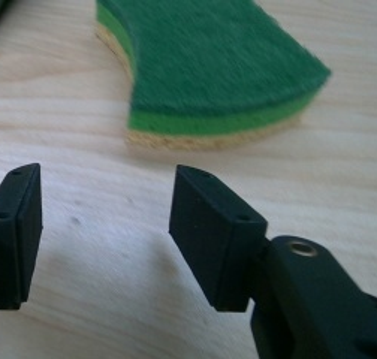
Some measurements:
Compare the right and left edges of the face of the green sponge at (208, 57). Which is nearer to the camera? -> left
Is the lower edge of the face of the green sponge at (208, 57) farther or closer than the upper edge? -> closer
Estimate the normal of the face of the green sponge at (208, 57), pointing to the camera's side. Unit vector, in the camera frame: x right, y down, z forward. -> (0.22, -0.50, -0.84)
